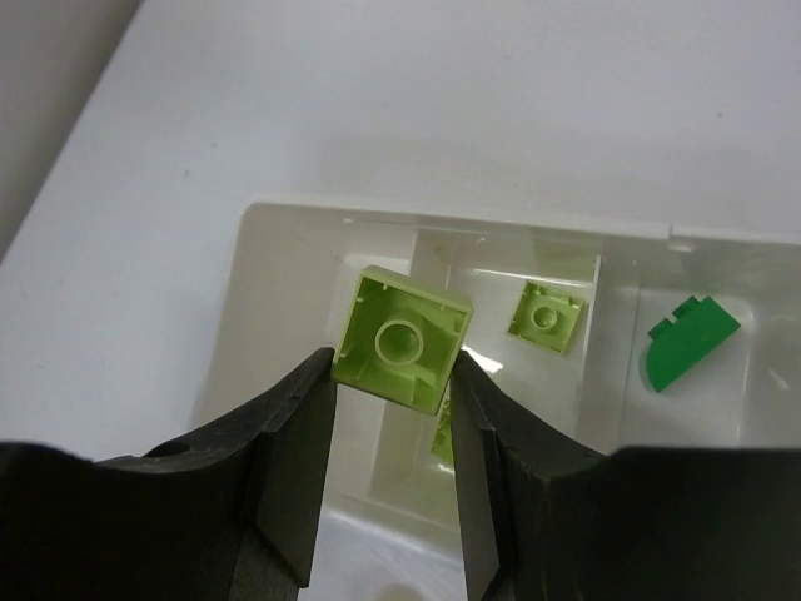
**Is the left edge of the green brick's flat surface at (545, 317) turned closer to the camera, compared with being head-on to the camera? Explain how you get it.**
Normal (right, down, forward): [-0.44, -0.07, -0.90]
Result: No.

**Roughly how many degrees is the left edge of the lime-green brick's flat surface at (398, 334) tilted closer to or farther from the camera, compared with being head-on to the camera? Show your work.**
Normal (right, down, forward): [-0.06, 0.04, -1.00]
Result: 4 degrees farther.

